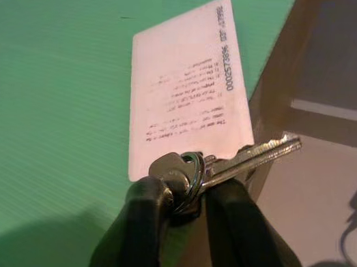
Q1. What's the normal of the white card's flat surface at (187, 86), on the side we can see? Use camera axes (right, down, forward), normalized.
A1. (-0.40, -0.45, -0.80)

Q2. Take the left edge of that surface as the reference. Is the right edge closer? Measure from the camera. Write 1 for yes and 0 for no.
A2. 1

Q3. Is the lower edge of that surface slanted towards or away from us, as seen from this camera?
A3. Towards

